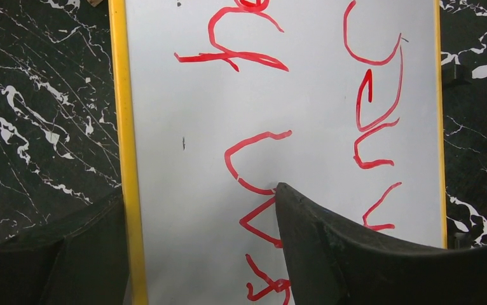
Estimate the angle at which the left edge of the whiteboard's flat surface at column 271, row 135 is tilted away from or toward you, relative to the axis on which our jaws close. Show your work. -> Normal (right, down, forward): [0.53, 0.01, -0.85]
Line between the fingertips: [0.99, 0.00, 0.11]
Result: toward by 26 deg
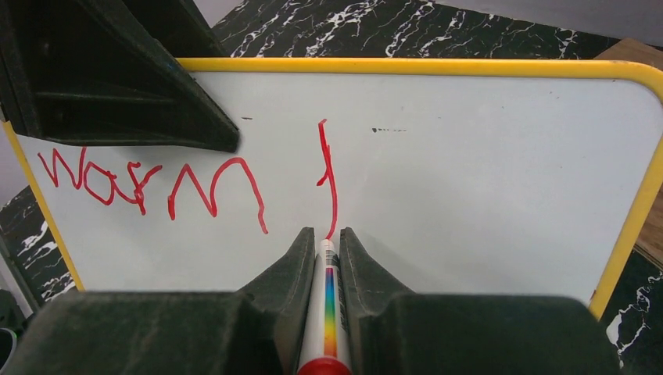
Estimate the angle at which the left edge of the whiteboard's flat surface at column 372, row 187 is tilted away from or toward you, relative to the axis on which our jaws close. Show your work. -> Normal (right, down, forward): [-0.27, 0.35, -0.90]
Line between the fingertips: [1.00, -0.01, 0.01]
Result: away by 17 deg
